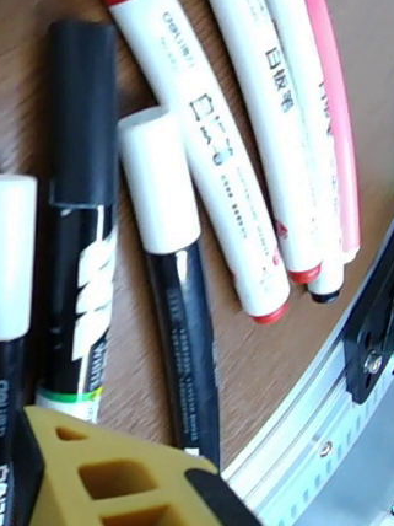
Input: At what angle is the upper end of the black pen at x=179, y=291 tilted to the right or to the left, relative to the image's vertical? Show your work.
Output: Ends: upper x=143, y=110; lower x=195, y=470
Result: Left by 8 degrees.
